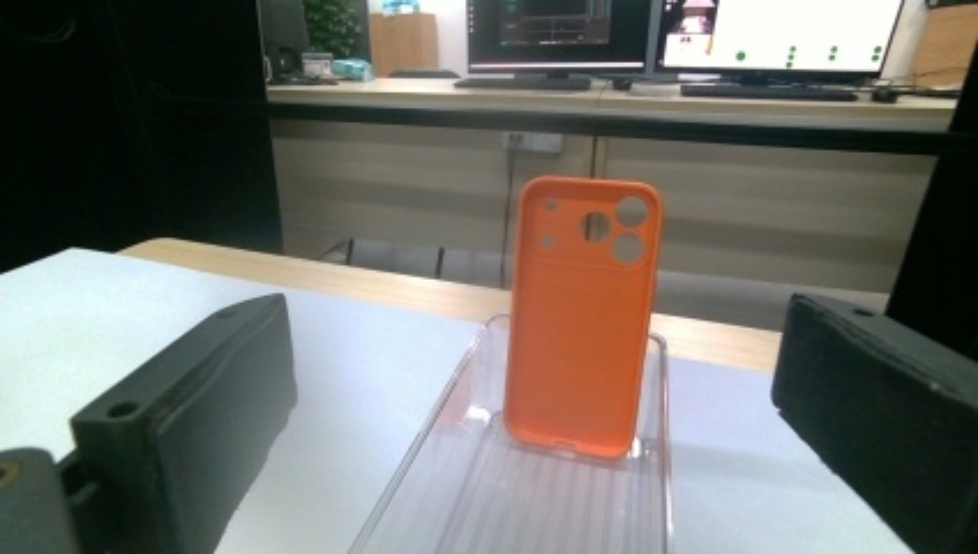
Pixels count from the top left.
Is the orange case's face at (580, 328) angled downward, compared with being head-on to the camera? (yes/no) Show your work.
Normal (right, down, forward): (-0.24, 0.16, -0.96)
Result: Yes
